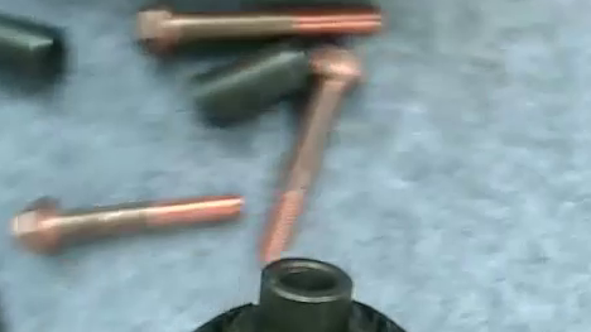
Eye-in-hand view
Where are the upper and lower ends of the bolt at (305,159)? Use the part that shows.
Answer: (344,48) and (268,266)
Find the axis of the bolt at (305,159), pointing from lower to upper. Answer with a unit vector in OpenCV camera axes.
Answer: x=0.32, y=-0.92, z=-0.24
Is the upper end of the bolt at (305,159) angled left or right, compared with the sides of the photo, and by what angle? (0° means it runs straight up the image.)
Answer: right by 19 deg
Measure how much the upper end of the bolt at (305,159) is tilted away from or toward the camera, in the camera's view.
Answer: toward by 14 deg
